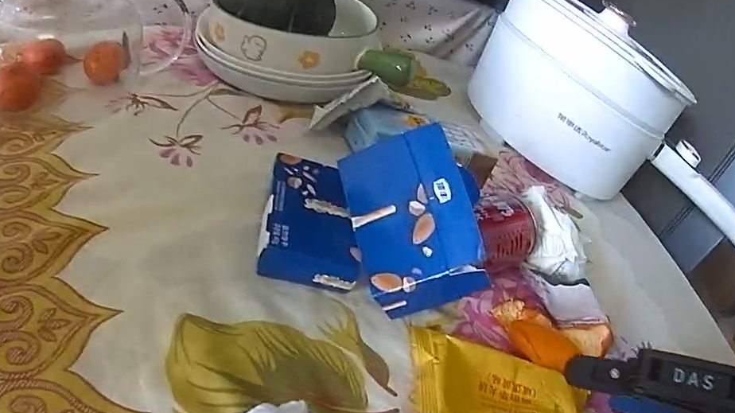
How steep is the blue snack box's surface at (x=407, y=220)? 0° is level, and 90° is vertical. 55°
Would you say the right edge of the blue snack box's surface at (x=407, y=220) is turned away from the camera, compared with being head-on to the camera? Nope
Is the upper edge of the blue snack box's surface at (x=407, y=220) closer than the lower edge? Nope
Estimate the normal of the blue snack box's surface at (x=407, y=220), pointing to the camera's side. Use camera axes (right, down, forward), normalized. [-0.38, -0.24, -0.89]
